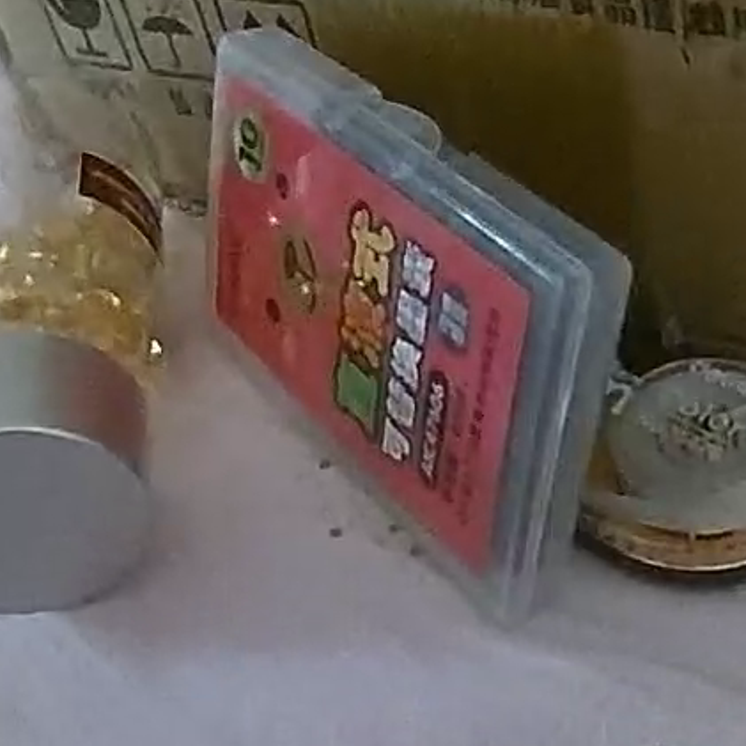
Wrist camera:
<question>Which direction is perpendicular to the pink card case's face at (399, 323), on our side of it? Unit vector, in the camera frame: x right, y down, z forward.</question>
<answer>(-0.83, 0.25, -0.50)</answer>
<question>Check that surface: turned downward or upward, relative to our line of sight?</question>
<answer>Down.</answer>
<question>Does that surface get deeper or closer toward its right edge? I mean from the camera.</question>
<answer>Closer.</answer>
